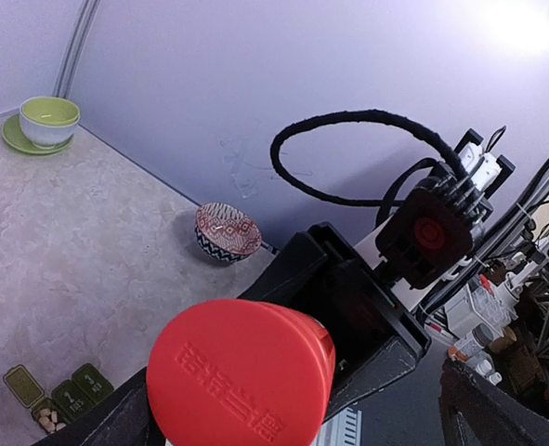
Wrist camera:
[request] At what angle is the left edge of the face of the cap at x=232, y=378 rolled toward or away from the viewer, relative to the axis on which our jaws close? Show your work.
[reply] Normal (right, down, forward): x=-0.23, y=-0.28, z=-0.93
Line between the fingertips: x=1.00, y=-0.02, z=-0.08
Result: away from the viewer by 8°
